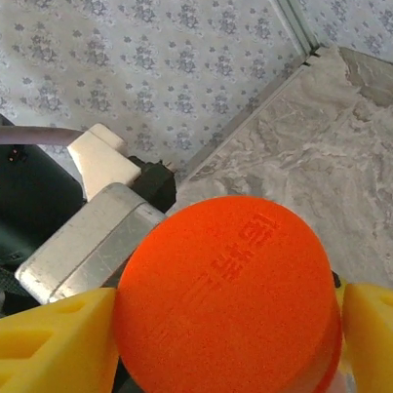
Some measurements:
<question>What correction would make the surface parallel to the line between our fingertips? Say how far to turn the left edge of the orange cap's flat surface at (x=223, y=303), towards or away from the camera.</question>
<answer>turn it towards the camera by 5°</answer>
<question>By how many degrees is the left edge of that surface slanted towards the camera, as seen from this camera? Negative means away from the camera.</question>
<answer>-7</answer>
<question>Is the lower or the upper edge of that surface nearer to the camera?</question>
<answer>the lower edge</answer>
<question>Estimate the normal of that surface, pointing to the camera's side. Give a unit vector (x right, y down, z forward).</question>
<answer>(-0.17, -0.49, -0.86)</answer>
